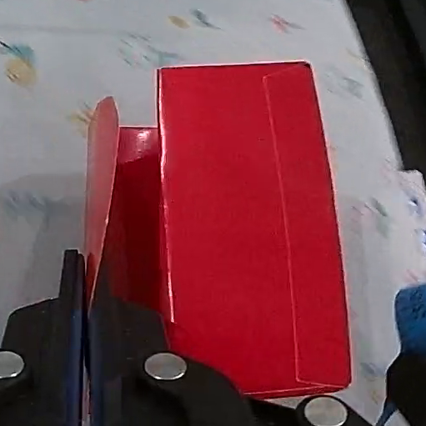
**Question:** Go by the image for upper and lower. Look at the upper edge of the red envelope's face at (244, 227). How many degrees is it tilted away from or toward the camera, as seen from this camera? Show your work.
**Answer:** Normal (right, down, forward): [0.13, -0.27, -0.95]
Result: away from the camera by 14 degrees

